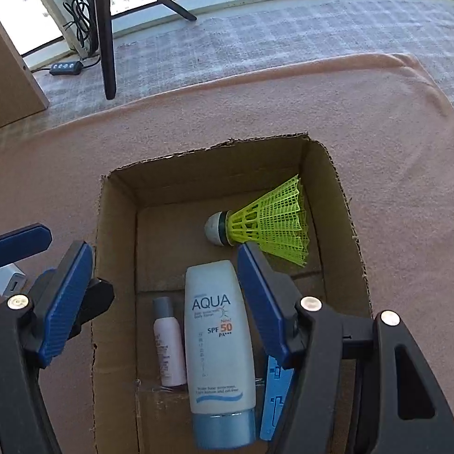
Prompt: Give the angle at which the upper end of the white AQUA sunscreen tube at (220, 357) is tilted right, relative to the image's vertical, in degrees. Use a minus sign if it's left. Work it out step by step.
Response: Ends: upper (211, 262); lower (226, 449)
Result: -5

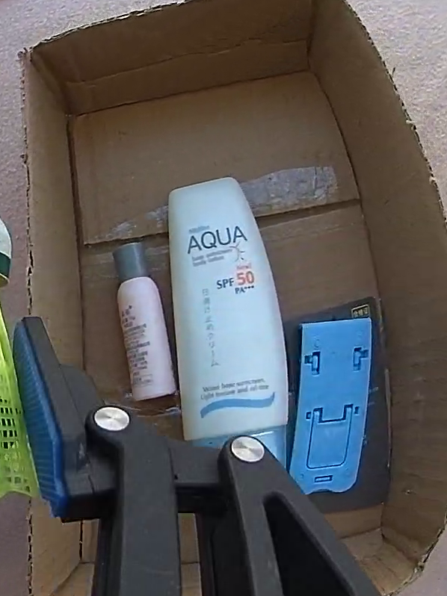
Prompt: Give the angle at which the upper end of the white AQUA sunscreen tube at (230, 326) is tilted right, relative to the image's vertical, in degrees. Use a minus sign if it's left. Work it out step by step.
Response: Ends: upper (204, 181); lower (237, 472)
Result: -6

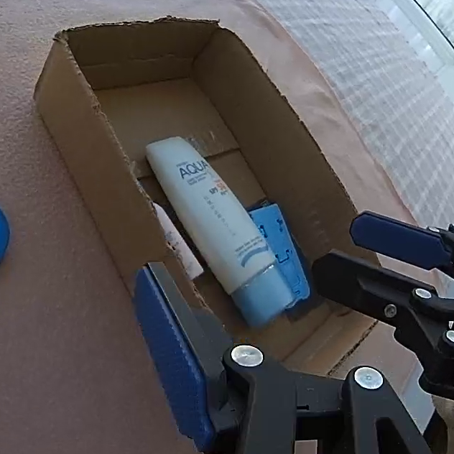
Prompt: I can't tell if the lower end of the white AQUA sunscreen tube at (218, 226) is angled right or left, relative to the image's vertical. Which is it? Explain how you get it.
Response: Ends: lower (275, 317); upper (156, 138)
Result: Right

